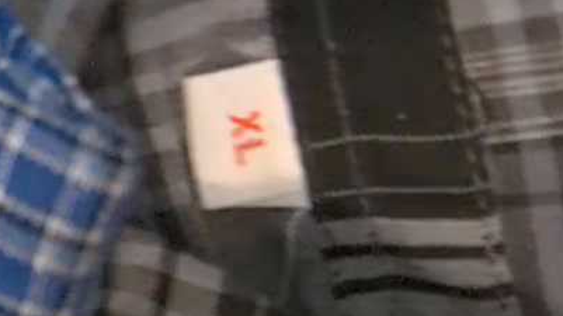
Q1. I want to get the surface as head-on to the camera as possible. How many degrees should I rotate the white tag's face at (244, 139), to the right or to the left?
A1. Turn it right by 2 deg

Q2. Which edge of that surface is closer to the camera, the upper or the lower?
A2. Upper

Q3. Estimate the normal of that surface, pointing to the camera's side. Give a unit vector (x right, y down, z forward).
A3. x=-0.01, y=0.16, z=-0.99

